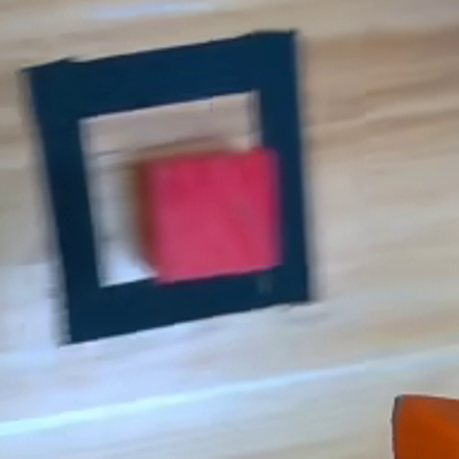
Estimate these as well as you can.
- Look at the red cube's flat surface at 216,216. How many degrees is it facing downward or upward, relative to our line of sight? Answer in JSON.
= {"direction": "down", "degrees": 9}
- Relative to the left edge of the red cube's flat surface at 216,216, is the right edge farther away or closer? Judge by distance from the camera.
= farther away
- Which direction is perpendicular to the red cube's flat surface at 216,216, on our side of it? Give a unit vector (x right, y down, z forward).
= (0.30, 0.16, -0.94)
